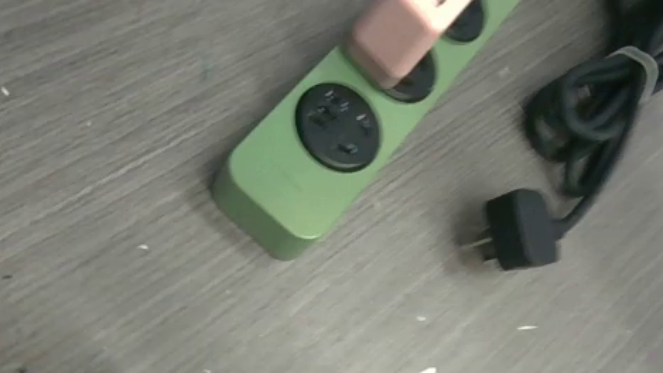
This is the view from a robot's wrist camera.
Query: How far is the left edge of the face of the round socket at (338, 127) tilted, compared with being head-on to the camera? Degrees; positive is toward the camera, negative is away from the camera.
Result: 23
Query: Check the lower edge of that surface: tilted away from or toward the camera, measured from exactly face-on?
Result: Toward
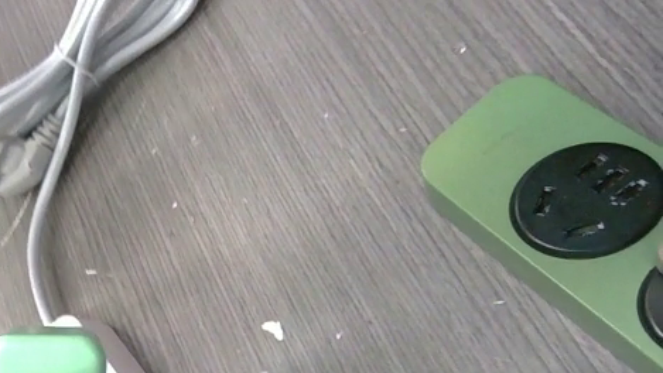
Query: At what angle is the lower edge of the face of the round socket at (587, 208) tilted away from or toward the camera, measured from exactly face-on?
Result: Toward by 18°
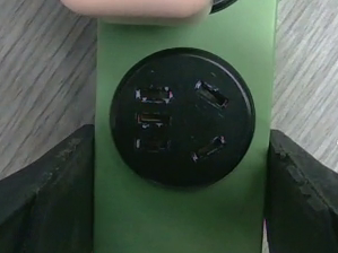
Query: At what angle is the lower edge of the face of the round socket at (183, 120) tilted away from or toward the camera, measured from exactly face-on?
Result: Away by 10°
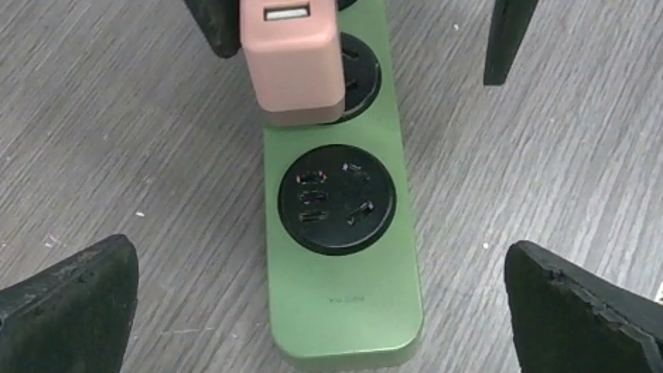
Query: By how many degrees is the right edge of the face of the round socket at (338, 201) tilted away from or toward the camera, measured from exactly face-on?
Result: Toward by 2°
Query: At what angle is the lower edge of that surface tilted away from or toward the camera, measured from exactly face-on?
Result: Toward by 21°
